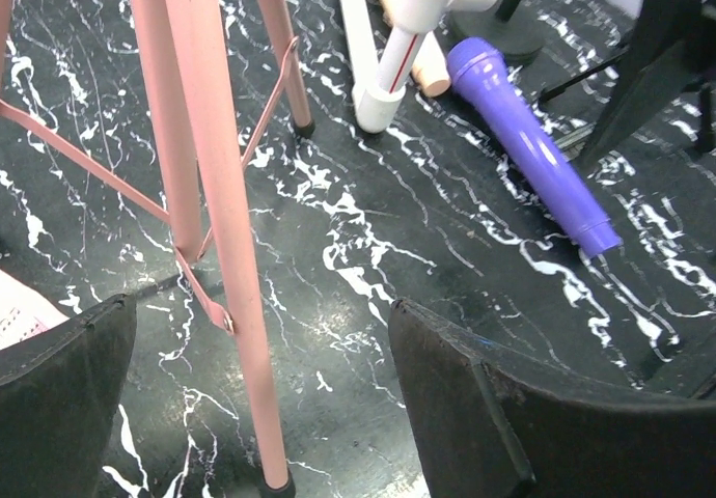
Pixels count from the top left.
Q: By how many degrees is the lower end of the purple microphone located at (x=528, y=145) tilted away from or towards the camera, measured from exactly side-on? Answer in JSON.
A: {"direction": "towards", "degrees": 18}
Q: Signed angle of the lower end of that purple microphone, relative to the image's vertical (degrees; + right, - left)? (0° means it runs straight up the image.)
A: 36
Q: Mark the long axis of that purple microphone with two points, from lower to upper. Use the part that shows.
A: (x=605, y=251) and (x=455, y=46)
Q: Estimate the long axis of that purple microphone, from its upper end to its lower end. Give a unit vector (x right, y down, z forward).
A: [0.43, 0.86, -0.28]
